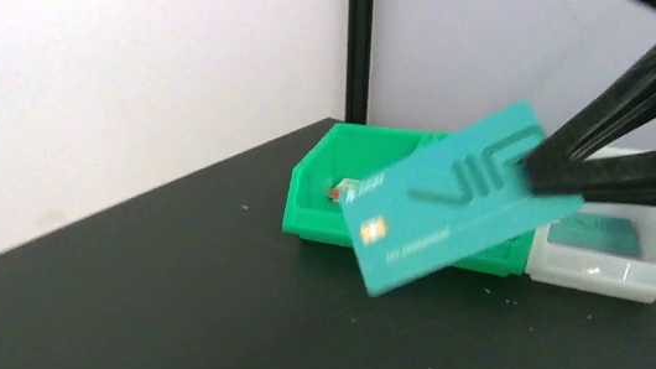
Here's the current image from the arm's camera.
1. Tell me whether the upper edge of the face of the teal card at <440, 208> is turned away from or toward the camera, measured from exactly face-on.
Away.
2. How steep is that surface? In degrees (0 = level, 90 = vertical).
43 degrees.
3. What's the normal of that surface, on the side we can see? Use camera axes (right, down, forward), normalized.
x=-0.43, y=-0.41, z=-0.81
